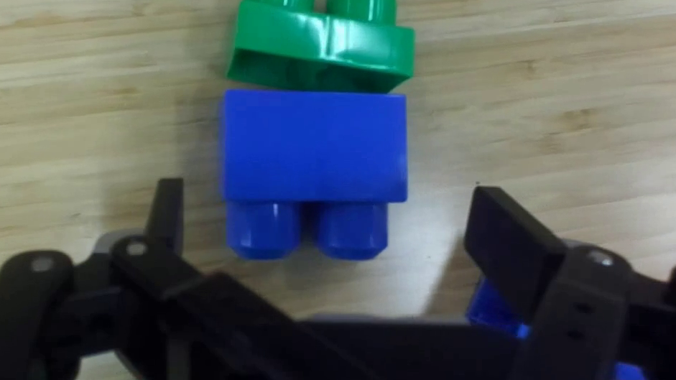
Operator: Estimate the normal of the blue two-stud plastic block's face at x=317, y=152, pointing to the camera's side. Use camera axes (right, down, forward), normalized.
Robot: [0.30, 0.05, -0.95]
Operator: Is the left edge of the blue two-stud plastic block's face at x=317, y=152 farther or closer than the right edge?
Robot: closer
